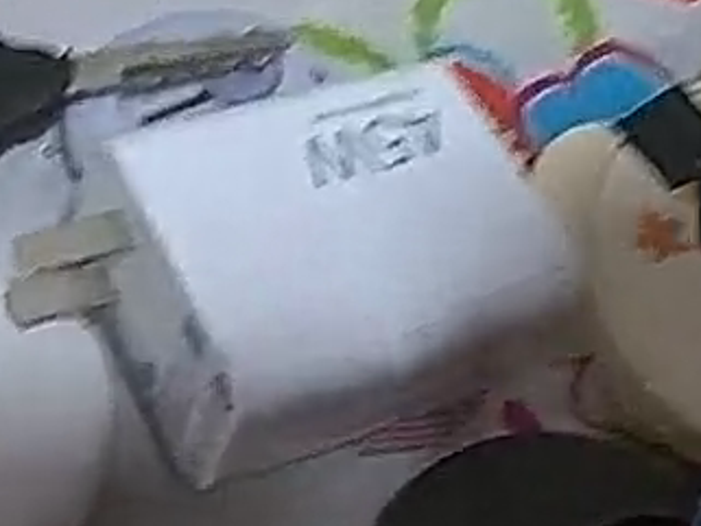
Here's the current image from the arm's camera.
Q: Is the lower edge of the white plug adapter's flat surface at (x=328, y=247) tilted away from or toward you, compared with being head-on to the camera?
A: Toward
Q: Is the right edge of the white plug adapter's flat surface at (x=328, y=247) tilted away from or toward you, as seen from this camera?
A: Away
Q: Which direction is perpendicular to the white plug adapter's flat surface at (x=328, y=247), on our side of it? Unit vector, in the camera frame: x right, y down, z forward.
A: (0.27, -0.58, -0.77)
